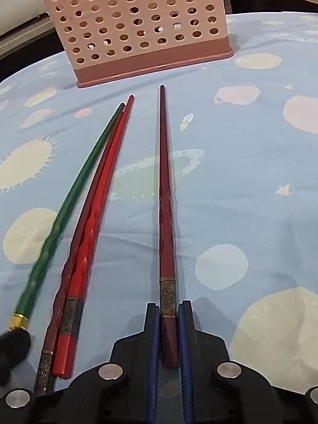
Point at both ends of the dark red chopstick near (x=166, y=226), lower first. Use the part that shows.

(x=170, y=368) and (x=162, y=85)

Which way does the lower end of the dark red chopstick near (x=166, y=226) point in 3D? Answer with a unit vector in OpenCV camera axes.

x=0.01, y=0.74, z=-0.67

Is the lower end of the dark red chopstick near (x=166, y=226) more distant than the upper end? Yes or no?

No

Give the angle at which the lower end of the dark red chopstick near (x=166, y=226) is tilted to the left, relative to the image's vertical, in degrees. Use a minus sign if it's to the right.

-2

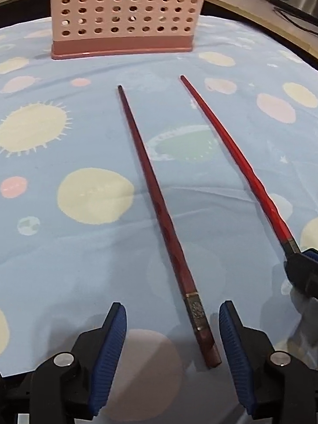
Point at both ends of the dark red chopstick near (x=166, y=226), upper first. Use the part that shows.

(x=119, y=85) and (x=215, y=367)

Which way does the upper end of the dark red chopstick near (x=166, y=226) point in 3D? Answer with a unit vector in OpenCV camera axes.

x=-0.27, y=-0.81, z=0.52

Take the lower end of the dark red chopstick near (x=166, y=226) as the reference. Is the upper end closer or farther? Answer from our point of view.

Farther

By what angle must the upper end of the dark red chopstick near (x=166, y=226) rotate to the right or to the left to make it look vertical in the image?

Turn it 19° right

